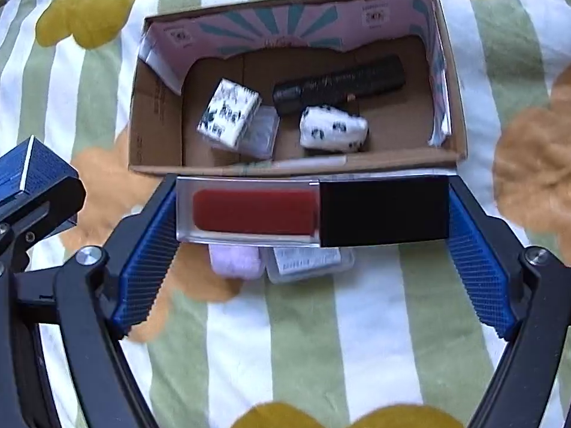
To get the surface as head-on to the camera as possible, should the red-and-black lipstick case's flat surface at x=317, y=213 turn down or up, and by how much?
turn it up by 2°
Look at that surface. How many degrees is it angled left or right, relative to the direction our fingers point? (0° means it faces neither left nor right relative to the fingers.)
0°
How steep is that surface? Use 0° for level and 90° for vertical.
8°
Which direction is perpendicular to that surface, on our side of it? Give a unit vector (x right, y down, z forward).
(-0.07, 0.03, -1.00)
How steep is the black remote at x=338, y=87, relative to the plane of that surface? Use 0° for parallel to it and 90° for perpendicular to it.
10°
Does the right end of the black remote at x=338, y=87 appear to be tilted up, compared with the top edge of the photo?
yes
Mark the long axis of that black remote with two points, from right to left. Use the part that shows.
x=405, y=72 and x=272, y=101
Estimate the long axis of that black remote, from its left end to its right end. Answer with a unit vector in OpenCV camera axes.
(0.96, -0.15, -0.24)
